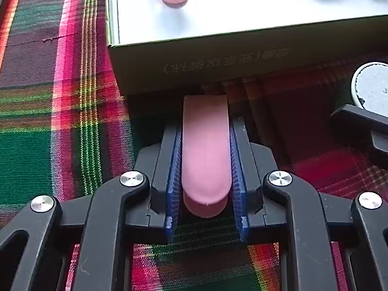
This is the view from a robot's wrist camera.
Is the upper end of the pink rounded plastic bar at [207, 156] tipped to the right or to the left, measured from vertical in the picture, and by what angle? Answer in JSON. {"direction": "right", "degrees": 1}
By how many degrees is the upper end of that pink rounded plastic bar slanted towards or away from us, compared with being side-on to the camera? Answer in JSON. {"direction": "away", "degrees": 25}
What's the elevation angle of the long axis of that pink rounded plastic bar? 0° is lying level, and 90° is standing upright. 6 deg.
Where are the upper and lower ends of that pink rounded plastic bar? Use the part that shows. [208, 95] and [205, 218]
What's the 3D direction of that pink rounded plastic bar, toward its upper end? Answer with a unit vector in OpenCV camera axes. [0.04, -0.90, 0.44]
